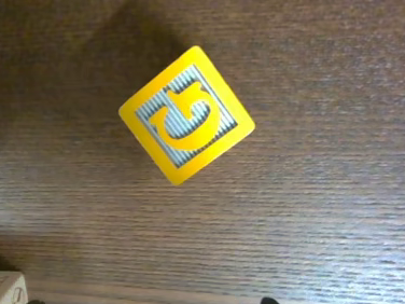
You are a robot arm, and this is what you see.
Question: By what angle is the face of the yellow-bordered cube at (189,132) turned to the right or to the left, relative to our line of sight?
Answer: right by 2 degrees

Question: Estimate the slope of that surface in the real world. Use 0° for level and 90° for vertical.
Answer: 2 degrees

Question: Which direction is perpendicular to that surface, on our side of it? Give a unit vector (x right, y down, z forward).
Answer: (0.07, 0.15, -0.99)

